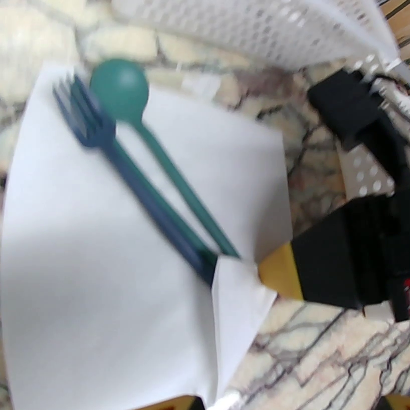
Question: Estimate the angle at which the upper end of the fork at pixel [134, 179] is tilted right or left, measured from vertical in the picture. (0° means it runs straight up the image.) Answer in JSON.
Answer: {"direction": "left", "degrees": 39}

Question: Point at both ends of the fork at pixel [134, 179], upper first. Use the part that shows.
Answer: [61, 79] and [219, 277]

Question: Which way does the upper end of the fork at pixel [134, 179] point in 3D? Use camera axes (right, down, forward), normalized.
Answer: x=-0.63, y=-0.76, z=-0.15

